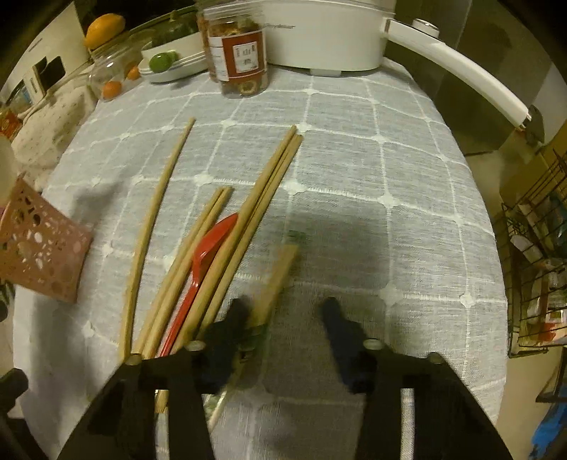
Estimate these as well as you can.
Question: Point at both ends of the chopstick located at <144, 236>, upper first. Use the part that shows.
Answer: <194, 118> and <125, 363>

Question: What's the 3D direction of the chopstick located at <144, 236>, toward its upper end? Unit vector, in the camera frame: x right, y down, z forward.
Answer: [0.06, -0.90, 0.44]

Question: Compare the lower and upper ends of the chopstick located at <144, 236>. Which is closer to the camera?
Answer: Lower.

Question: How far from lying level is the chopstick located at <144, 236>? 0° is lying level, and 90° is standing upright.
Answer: 1°.

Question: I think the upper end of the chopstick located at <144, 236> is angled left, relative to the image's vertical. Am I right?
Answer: No.

